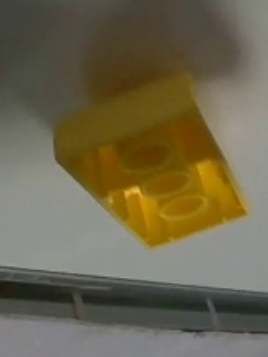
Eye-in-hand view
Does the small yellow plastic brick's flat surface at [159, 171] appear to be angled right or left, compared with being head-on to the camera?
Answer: right
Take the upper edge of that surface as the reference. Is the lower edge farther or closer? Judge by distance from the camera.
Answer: farther
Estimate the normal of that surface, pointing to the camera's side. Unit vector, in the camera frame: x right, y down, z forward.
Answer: x=0.24, y=0.86, z=-0.45
